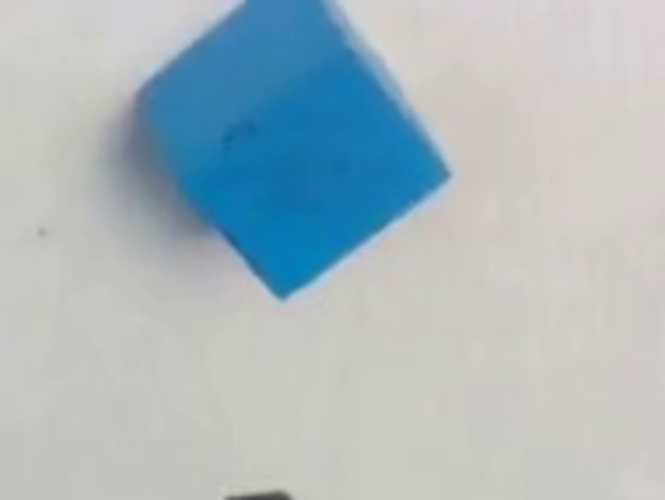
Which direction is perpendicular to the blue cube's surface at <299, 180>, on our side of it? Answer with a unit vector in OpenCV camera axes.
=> (0.20, 0.48, -0.85)
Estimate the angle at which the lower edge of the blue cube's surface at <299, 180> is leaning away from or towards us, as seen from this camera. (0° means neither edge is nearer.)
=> away from us by 28°
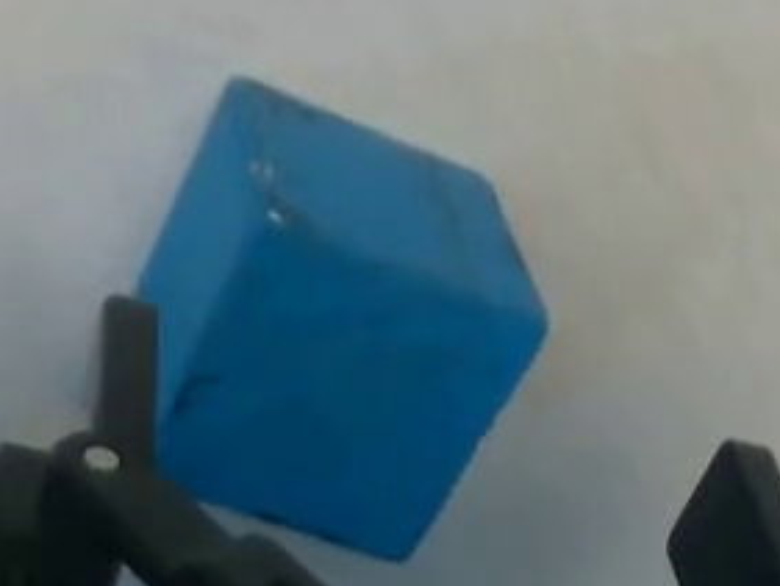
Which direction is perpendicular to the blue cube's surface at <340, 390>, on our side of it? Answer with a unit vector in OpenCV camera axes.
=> (0.15, 0.50, -0.86)
